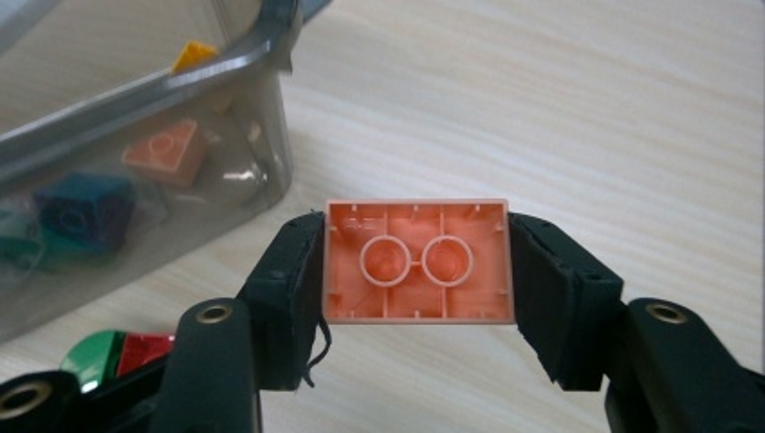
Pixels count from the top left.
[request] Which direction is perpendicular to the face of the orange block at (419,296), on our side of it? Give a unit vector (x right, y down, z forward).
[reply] x=-0.04, y=-0.24, z=-0.97
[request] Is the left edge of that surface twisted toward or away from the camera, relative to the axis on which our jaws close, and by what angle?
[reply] 3 degrees away
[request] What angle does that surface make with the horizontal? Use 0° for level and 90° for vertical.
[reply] 9 degrees
